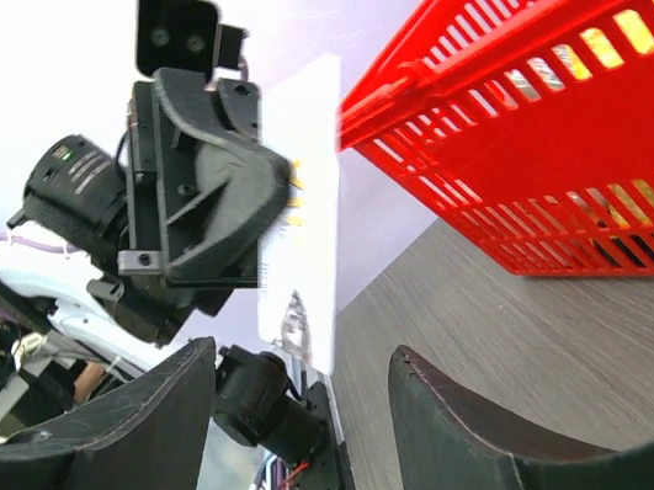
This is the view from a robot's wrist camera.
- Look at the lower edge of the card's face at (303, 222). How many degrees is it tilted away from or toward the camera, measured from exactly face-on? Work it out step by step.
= Normal (right, down, forward): [-0.88, 0.00, -0.47]
Result: 3 degrees toward the camera
